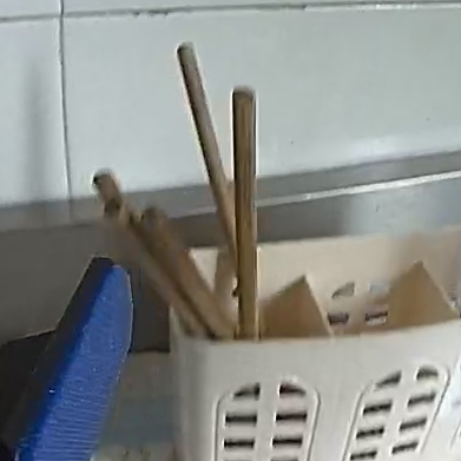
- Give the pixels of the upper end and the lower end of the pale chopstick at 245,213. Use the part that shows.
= 243,87 and 248,339
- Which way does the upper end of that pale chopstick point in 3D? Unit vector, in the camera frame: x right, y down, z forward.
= x=-0.02, y=-0.79, z=-0.62
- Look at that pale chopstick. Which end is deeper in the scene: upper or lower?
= lower
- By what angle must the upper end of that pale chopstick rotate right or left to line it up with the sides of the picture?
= turn it right by 1 deg
